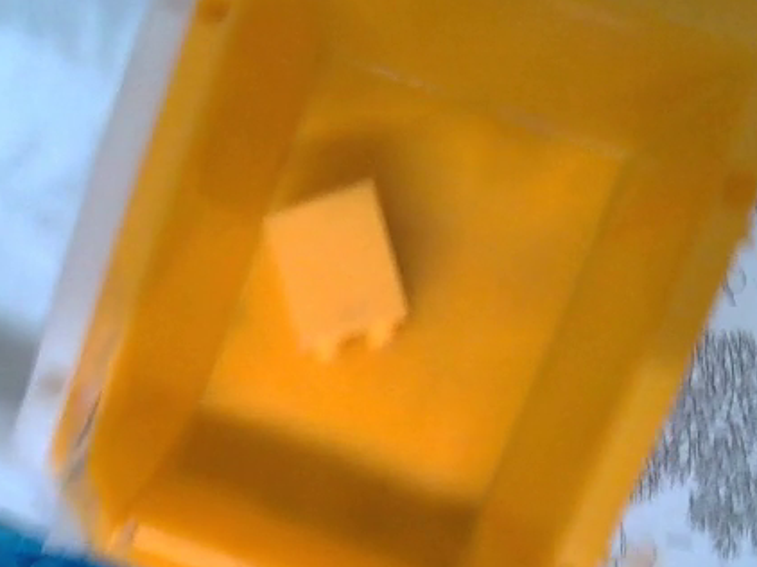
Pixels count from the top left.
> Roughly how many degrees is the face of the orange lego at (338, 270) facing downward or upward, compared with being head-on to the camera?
upward by 7°
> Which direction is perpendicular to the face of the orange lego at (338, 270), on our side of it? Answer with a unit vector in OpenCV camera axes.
x=0.01, y=-0.10, z=-0.99
